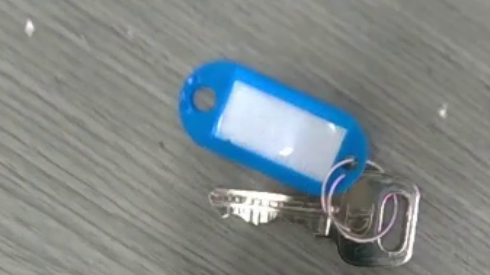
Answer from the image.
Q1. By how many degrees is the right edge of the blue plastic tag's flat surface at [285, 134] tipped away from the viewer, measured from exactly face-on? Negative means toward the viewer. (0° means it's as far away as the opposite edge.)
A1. -1

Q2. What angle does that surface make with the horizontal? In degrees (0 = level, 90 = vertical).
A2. 1 degree

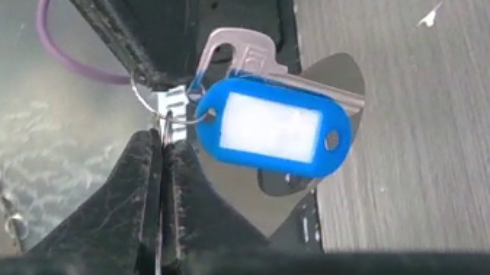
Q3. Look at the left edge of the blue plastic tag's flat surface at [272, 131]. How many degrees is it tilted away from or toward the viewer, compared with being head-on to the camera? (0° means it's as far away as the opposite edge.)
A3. 32 degrees toward

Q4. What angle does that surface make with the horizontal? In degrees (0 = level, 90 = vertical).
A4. 55 degrees

